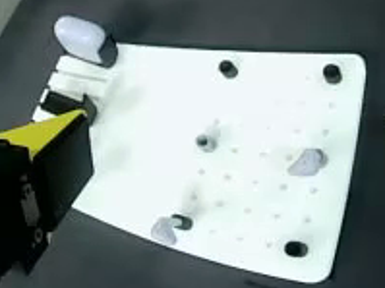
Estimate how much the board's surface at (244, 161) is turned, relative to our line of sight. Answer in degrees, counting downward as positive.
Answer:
-17
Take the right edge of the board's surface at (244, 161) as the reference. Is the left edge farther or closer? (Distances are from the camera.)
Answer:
Farther
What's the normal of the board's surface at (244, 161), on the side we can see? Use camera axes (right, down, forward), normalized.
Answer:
(-0.45, -0.32, -0.83)
